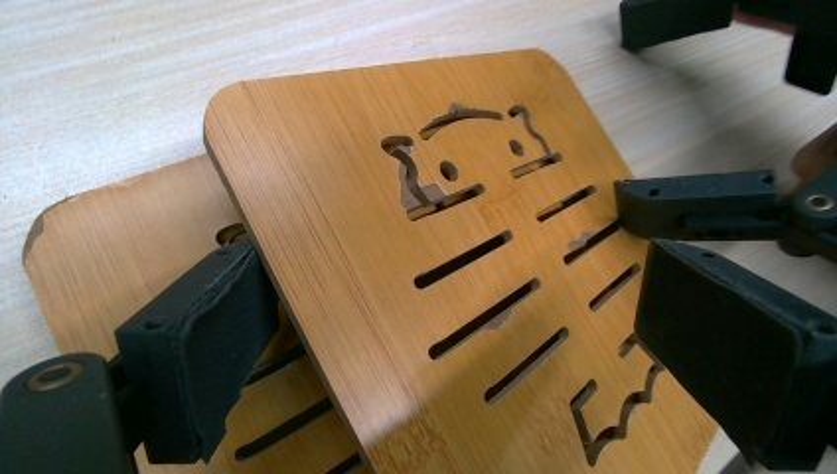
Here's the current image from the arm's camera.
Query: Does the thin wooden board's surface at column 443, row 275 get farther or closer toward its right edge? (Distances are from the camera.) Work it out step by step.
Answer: Normal (right, down, forward): [0.43, -0.36, -0.83]
Result: Farther.
